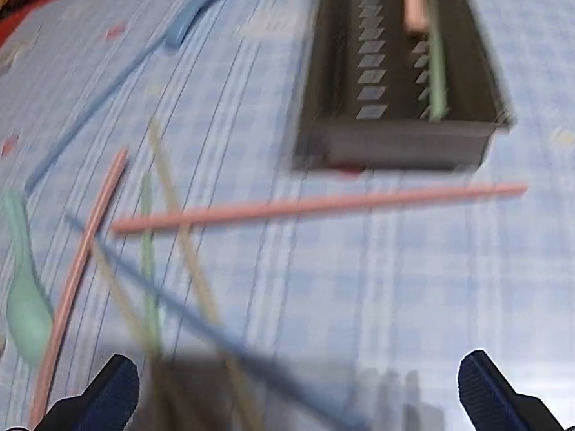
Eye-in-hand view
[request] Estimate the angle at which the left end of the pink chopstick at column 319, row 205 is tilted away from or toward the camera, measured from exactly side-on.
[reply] away by 8 deg
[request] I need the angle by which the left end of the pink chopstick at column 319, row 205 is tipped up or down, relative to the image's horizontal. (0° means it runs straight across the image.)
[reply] down by 6 deg
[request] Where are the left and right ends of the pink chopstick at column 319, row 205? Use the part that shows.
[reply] column 110, row 229 and column 527, row 189
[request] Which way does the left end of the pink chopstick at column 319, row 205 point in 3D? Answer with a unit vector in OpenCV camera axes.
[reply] x=-0.98, y=0.10, z=0.18
